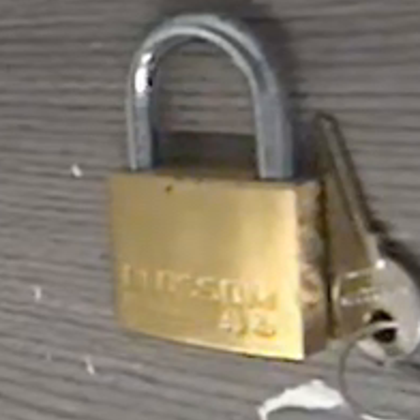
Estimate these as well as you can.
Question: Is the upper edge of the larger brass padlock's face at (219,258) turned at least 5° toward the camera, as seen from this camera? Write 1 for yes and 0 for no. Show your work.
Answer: Normal (right, down, forward): [-0.57, 0.20, -0.80]
Result: 1

